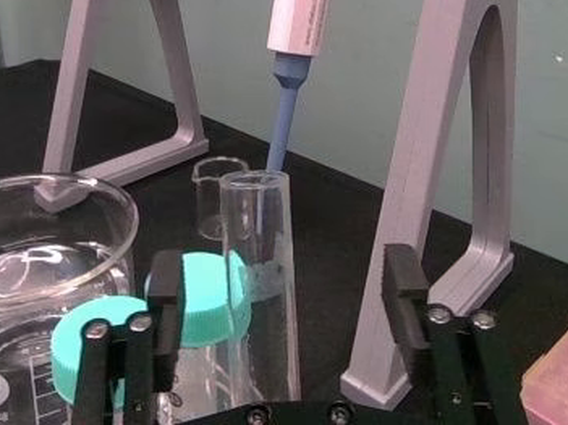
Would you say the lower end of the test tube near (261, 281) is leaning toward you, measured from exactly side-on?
No
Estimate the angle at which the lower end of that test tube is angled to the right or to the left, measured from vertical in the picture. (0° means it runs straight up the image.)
4° right
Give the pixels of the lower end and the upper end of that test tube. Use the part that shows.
(269, 403) and (253, 172)
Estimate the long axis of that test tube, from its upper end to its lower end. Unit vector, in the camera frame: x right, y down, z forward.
[0.06, 0.97, 0.24]
